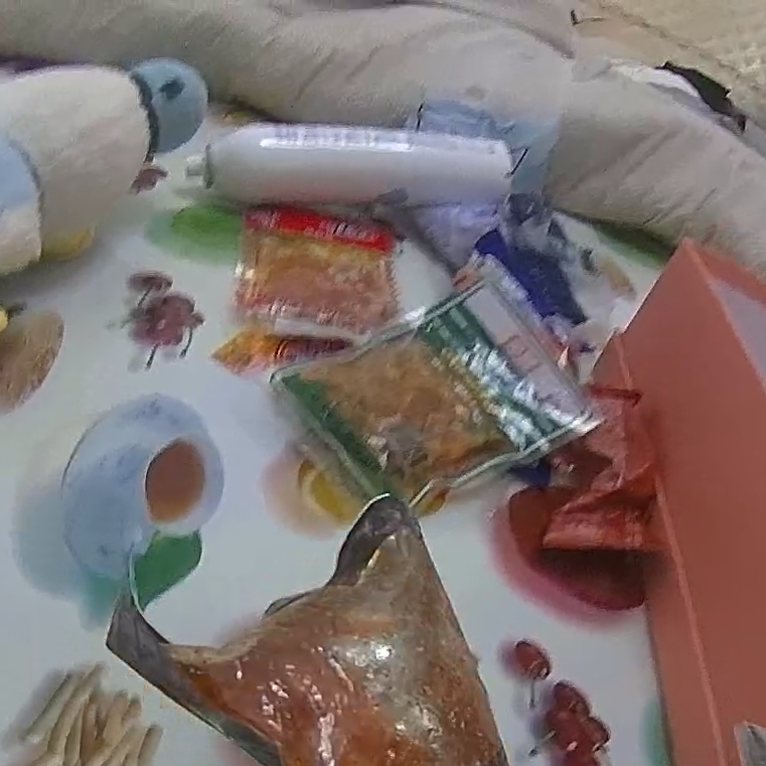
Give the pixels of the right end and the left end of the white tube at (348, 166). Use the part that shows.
(510, 178) and (185, 167)

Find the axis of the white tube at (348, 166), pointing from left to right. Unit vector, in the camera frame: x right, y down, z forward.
x=0.96, y=-0.03, z=0.28

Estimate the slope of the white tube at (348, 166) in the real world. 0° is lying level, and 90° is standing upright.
11 deg.

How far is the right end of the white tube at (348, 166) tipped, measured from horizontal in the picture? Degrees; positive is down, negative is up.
2

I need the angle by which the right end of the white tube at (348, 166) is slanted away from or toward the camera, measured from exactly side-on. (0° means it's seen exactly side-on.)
Away by 14 deg.

